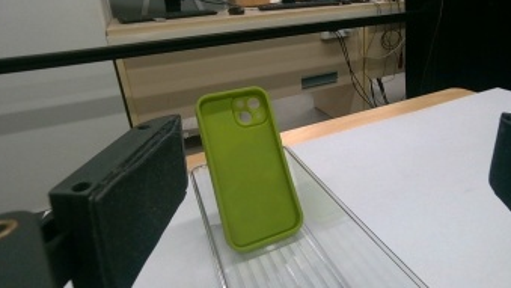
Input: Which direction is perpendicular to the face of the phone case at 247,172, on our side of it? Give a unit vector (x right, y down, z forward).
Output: [0.17, -0.20, -0.97]
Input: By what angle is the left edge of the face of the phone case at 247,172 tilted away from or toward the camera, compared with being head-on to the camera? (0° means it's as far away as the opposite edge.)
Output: 8° toward
